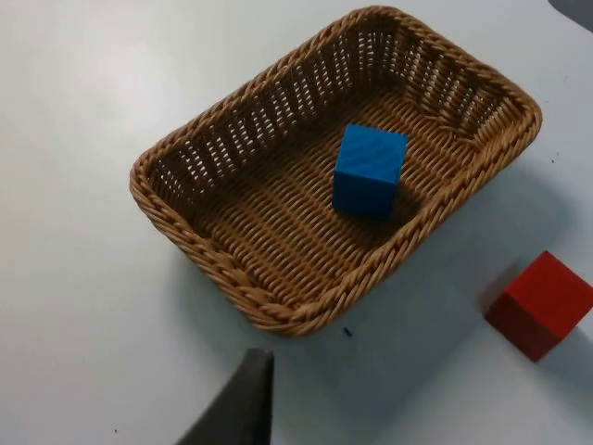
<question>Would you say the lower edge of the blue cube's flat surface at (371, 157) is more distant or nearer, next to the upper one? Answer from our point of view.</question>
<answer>nearer</answer>
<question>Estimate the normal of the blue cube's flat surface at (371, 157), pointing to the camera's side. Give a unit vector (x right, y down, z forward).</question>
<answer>[0.00, -0.52, -0.85]</answer>
